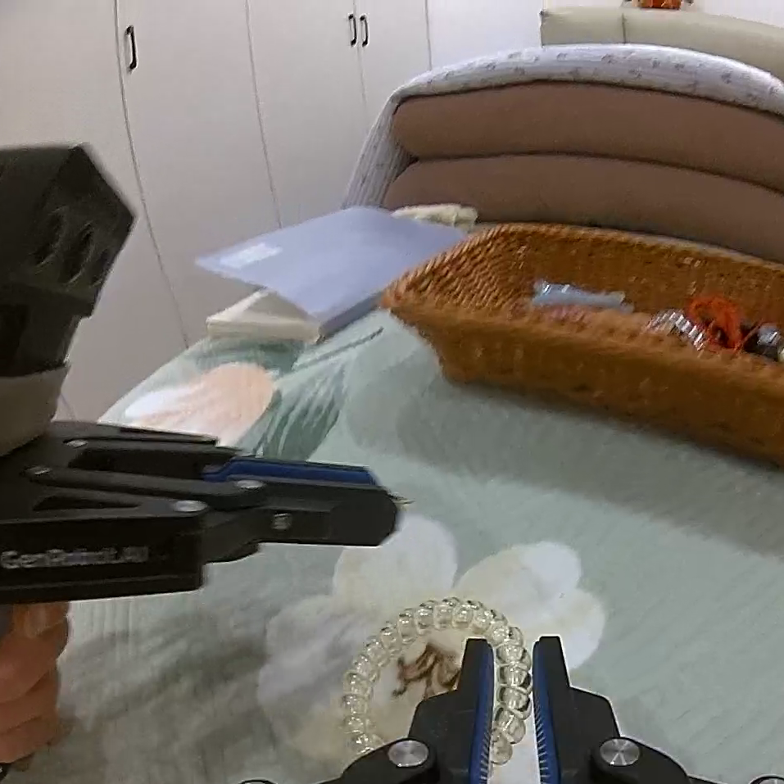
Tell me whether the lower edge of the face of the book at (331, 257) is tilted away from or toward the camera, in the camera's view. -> Toward.
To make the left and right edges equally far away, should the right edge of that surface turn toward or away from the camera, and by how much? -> Turn it toward the camera by 5 degrees.
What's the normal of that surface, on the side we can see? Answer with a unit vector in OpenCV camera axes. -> (0.09, -0.79, -0.61)
